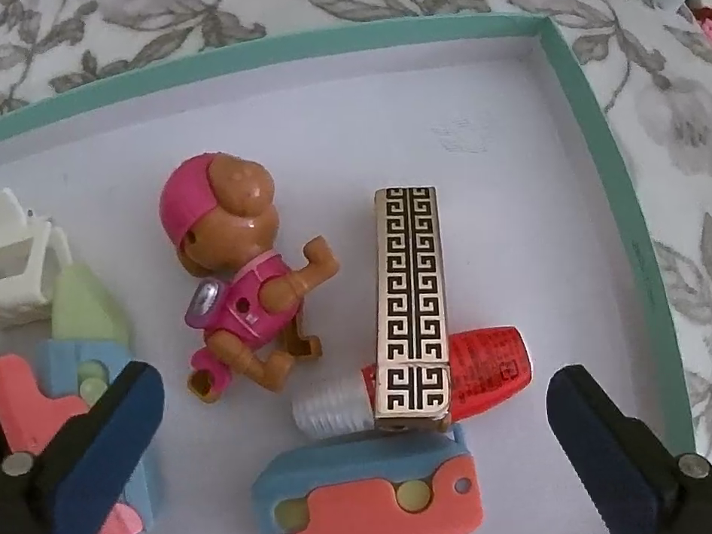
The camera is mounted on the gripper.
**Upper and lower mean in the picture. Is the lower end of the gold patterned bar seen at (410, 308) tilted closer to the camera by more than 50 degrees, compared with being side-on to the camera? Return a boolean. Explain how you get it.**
Ends: lower (409, 428); upper (409, 186)
Axis, upper to lower (right, down, forward): x=-0.06, y=0.85, z=-0.53
Result: False

